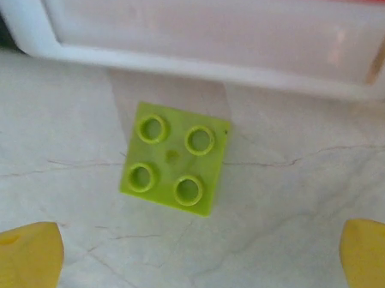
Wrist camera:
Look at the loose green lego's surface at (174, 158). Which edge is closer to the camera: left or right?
Right
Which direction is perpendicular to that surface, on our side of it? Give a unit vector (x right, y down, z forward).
(-0.20, 0.01, -0.98)
